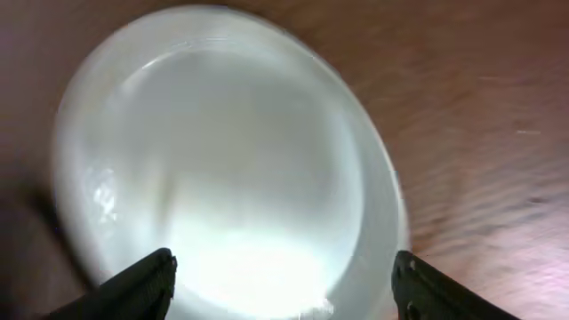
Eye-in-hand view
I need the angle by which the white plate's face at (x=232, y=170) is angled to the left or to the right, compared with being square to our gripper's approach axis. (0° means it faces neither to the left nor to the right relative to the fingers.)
16 degrees left
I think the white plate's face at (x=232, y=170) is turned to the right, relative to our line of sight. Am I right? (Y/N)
N
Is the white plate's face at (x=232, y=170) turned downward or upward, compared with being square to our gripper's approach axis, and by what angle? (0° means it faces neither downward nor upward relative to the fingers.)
15 degrees up
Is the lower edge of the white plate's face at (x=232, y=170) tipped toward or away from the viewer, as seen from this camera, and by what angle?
12 degrees away
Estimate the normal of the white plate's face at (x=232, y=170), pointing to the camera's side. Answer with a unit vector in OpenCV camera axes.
[-0.27, 0.16, -0.95]
